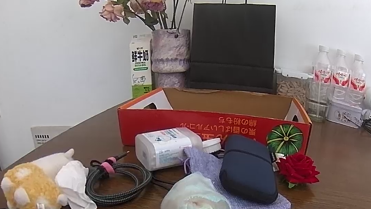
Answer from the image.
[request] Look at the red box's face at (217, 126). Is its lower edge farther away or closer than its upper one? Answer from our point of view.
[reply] farther away
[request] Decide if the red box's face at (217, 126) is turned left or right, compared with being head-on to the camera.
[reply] left
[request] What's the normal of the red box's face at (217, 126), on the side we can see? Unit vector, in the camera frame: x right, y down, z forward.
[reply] x=-0.28, y=0.26, z=-0.93
